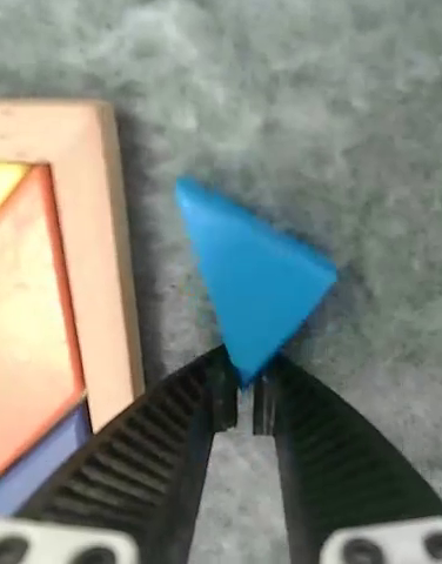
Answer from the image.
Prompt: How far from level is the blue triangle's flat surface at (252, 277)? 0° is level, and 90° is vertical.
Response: 2°.

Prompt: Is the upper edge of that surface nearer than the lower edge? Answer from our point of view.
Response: Yes.

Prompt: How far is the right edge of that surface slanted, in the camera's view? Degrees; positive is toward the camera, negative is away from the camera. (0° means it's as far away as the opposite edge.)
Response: 7

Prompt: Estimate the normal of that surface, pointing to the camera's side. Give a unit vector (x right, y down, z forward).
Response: [-0.17, 0.40, -0.90]

